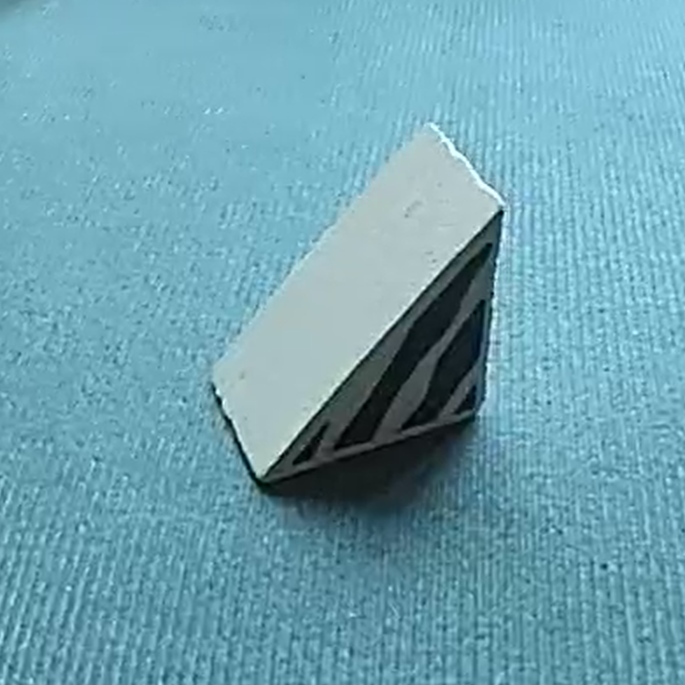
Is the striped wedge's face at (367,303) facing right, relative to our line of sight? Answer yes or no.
no
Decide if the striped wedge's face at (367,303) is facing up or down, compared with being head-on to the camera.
up
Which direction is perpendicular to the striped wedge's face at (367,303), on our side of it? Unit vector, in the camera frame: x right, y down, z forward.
(-0.68, -0.38, -0.63)
